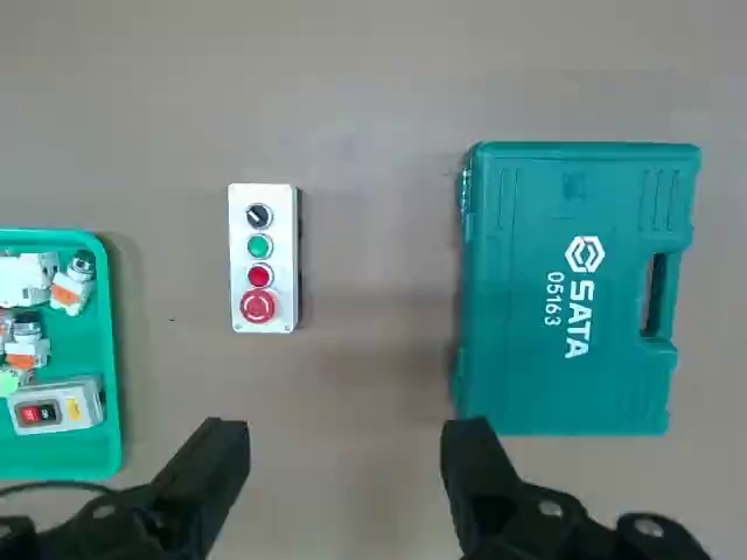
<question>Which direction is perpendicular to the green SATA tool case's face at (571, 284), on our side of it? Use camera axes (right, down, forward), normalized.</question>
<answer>(-0.01, 0.17, -0.99)</answer>
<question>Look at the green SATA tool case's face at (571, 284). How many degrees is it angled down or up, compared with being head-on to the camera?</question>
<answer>11° down</answer>
